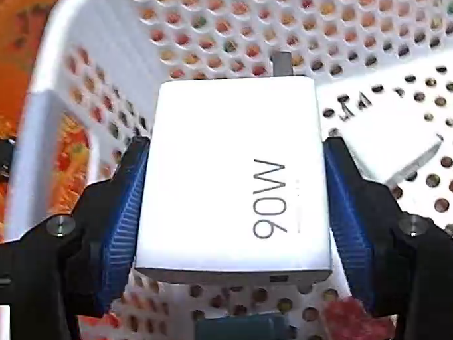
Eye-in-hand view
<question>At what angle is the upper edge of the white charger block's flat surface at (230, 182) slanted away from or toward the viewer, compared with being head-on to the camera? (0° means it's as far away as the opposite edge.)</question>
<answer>25 degrees away.</answer>
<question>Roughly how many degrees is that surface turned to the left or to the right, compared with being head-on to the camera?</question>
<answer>4 degrees left.</answer>
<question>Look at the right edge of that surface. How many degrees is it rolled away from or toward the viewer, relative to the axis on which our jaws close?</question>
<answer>4 degrees toward.</answer>
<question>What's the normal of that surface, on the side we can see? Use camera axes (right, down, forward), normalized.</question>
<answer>x=-0.08, y=-0.45, z=-0.89</answer>
